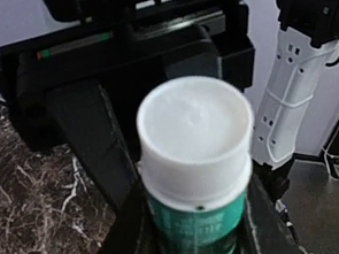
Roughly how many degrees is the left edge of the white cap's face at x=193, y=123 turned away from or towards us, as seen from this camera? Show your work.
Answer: Normal (right, down, forward): (-0.06, -0.49, -0.87)
Result: Away by 1 degree.
